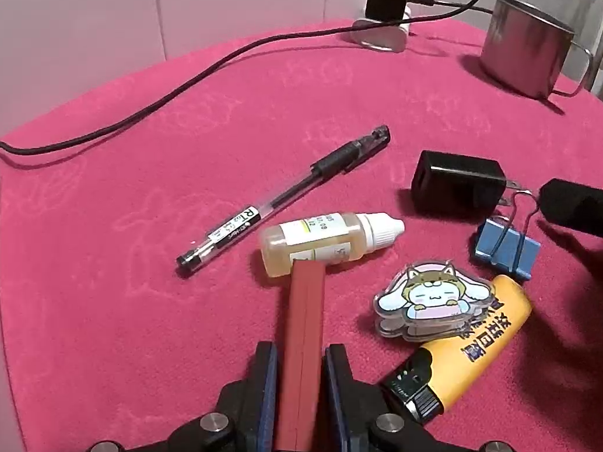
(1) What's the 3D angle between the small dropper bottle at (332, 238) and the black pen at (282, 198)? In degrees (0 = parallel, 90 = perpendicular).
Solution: 29°
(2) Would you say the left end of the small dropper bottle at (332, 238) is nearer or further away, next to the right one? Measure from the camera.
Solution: nearer
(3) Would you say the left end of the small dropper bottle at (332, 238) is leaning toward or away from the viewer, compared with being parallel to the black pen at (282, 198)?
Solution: away from the viewer
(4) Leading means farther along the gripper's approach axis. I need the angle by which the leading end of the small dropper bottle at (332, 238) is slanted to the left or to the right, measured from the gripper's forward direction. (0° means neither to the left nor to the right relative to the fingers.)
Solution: 74° to the right
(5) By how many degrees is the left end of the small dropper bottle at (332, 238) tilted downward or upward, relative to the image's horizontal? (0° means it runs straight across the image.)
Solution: 8° downward
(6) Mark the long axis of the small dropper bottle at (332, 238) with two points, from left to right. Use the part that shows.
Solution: (260, 250) and (404, 228)
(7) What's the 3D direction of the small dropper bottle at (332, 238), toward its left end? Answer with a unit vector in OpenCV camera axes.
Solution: (-0.95, 0.13, -0.28)
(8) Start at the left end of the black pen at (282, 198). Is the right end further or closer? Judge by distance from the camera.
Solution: further
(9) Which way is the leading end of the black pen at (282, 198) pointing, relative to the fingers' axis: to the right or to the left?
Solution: to the right
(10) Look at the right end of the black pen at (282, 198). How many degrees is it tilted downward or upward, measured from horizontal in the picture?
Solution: 33° upward
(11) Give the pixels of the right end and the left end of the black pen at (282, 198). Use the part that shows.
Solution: (390, 131) and (177, 271)
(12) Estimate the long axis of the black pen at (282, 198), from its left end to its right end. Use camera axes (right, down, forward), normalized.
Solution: (0.70, -0.51, 0.50)
